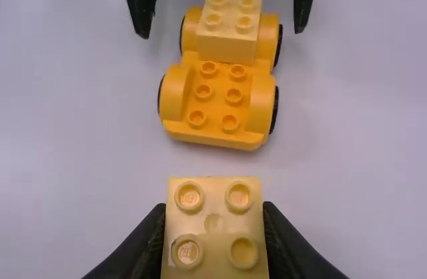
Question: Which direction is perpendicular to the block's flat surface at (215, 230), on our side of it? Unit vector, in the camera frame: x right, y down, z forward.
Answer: x=0.01, y=-0.39, z=-0.92

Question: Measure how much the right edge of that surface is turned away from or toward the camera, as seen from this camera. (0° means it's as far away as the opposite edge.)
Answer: Away by 1°

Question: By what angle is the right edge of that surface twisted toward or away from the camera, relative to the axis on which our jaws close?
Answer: Away by 2°

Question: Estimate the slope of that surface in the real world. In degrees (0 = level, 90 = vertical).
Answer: 4°

